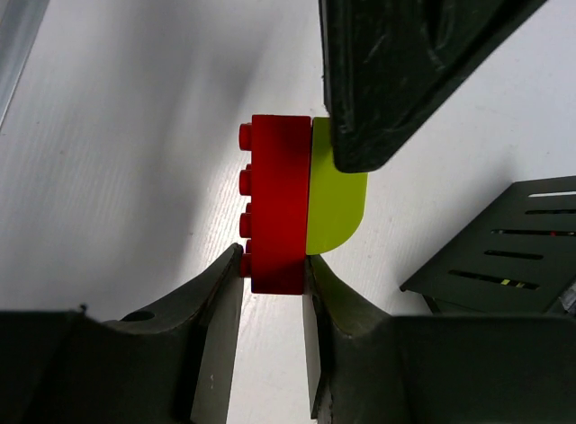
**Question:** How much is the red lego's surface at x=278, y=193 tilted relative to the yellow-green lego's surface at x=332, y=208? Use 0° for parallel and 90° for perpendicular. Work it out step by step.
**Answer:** Normal (right, down, forward): [-0.04, 0.21, -0.98]
Other normal: [-0.04, 0.25, -0.97]
Result: 2 degrees

